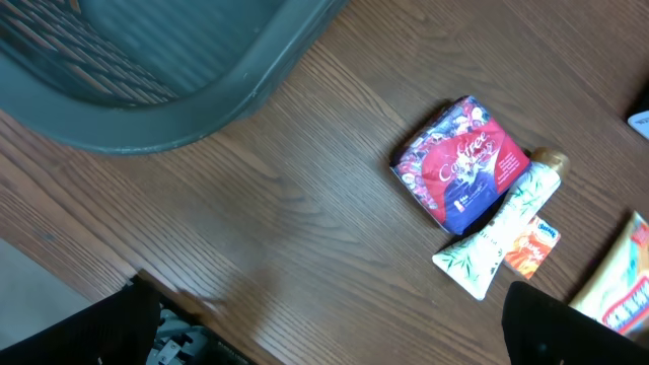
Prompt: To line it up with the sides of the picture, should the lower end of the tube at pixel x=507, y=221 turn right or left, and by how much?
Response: turn it 40° right

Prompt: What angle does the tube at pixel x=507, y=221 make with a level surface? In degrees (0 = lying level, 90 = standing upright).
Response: 0°

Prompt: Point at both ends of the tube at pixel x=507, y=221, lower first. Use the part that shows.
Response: x=457, y=282 and x=563, y=154

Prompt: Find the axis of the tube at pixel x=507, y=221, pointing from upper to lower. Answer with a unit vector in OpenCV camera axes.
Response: x=-0.66, y=0.75, z=-0.05

